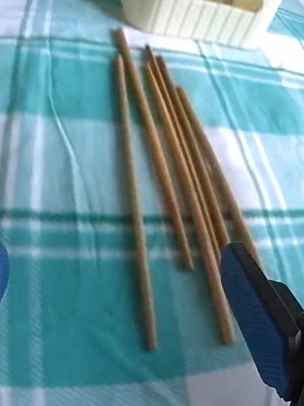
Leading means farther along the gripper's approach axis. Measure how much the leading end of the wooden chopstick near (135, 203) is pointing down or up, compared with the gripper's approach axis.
up by 37 degrees
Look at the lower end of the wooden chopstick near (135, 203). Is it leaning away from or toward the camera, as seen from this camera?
toward the camera
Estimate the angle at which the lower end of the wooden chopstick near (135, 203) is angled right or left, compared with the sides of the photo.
right by 7 degrees
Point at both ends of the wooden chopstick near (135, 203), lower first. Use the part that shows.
(152, 351) and (116, 54)
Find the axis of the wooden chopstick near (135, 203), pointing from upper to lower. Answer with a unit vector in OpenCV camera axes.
(0.13, 0.87, -0.48)
